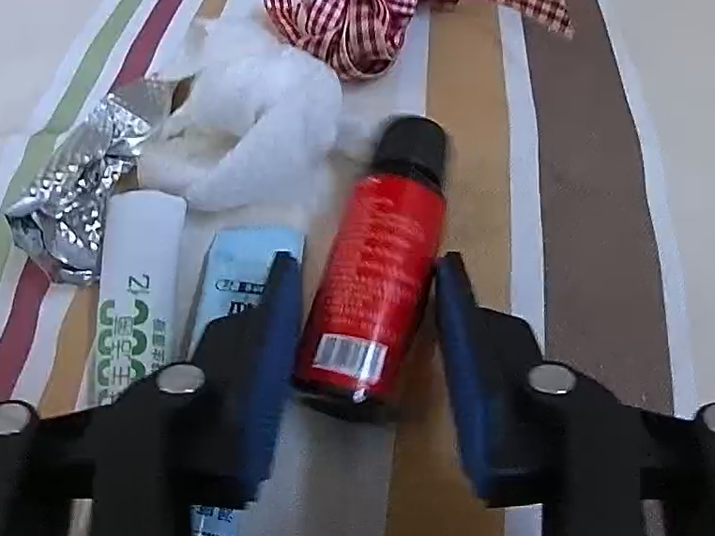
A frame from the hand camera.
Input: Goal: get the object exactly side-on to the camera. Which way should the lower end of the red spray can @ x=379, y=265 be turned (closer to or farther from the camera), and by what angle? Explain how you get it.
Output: Ends: lower x=333, y=412; upper x=422, y=117
Axis, upper to lower (right, down, forward): [-0.28, 0.86, -0.42]
Result: Turn it farther from the camera by 28°.
